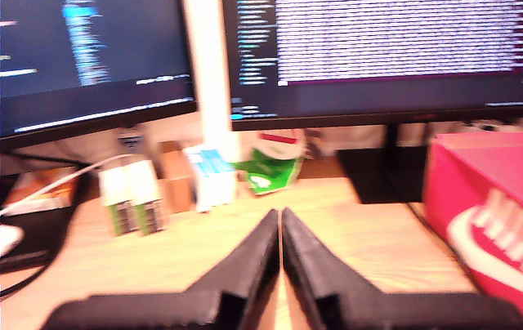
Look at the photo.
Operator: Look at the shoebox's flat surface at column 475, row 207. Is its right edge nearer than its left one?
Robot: yes
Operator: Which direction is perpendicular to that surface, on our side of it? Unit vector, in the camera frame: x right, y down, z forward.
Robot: [-0.99, 0.01, -0.11]
